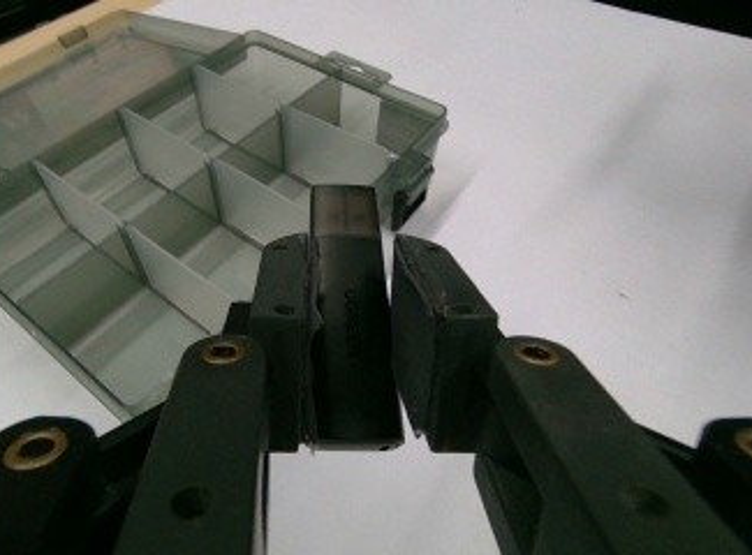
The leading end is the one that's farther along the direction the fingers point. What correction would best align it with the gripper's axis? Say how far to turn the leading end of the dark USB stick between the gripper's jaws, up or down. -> Turn it down by 37 deg
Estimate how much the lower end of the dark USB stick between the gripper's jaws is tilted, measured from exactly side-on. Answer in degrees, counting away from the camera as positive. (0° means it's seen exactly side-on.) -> -34
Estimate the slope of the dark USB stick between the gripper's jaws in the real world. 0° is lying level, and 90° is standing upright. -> 1 deg
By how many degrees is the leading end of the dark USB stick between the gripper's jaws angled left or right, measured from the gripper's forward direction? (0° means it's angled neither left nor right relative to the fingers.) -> Right by 1 deg
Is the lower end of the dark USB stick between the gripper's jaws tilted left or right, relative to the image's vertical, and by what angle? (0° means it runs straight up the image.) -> Right by 1 deg
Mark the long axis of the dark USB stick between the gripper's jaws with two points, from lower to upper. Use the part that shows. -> x=353, y=450 and x=347, y=184
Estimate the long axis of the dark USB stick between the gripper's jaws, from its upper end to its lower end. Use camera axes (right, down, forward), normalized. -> [0.05, 0.81, -0.58]
